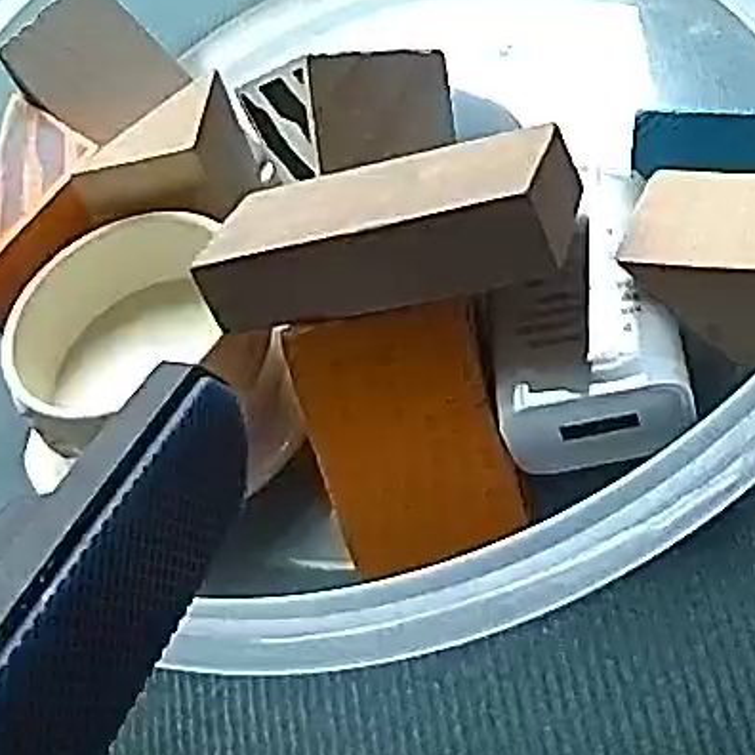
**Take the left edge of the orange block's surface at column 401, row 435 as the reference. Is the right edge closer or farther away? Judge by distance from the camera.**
closer

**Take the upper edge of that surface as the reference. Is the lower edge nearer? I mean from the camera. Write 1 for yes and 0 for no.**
0

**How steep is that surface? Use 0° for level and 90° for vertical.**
44°

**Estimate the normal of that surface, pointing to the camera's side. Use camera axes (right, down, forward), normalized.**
[-0.22, 0.19, -0.96]

